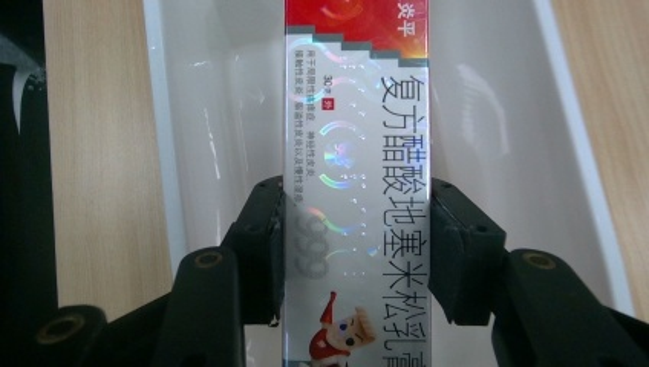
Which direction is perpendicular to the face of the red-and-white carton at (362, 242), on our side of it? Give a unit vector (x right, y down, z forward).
(-0.01, -0.07, -1.00)
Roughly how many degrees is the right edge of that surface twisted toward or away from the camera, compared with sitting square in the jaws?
Toward by 1 degree.
